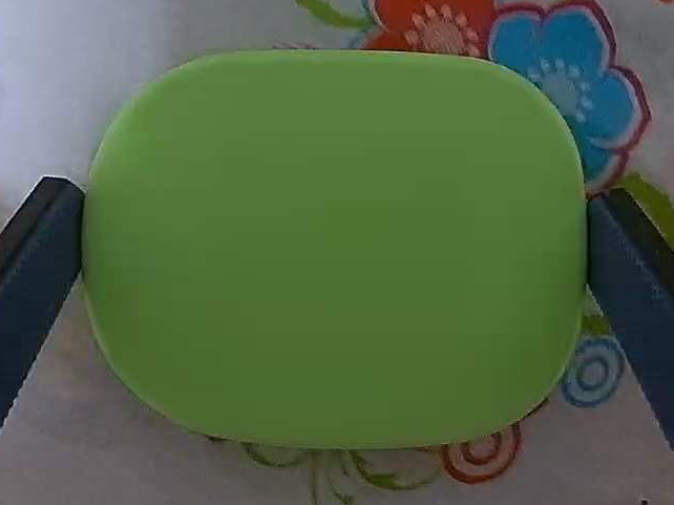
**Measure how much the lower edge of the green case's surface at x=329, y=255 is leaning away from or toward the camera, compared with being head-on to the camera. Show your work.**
Normal (right, down, forward): (0.00, 0.06, -1.00)
Result: 4 deg away from the camera

